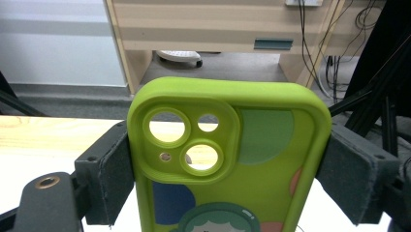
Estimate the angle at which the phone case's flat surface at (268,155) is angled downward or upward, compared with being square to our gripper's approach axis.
4 degrees downward
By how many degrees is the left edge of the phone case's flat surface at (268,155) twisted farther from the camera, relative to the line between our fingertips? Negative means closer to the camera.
0
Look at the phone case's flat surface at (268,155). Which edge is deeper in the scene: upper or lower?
The lower edge
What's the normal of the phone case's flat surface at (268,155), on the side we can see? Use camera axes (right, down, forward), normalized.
(0.01, 0.38, -0.93)
